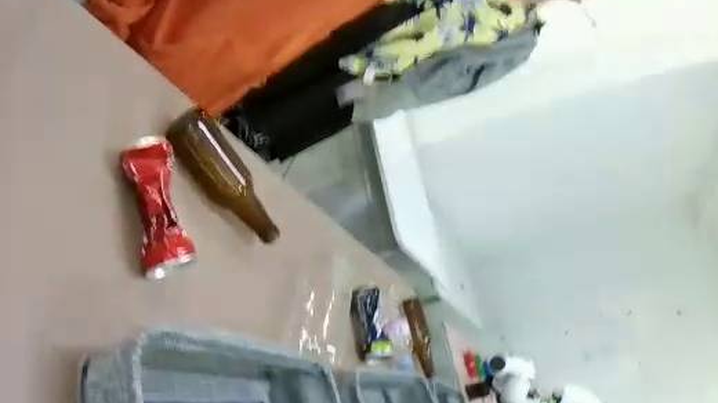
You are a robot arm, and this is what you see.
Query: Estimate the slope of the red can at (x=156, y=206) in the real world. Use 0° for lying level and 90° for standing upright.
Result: 1 degree.
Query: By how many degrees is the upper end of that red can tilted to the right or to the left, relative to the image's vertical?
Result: 12 degrees left.
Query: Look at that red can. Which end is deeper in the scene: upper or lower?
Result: Upper.
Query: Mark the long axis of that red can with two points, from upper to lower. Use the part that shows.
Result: (x=144, y=137) and (x=172, y=274)
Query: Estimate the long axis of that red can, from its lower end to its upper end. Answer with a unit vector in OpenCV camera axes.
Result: (-0.30, -0.92, 0.27)
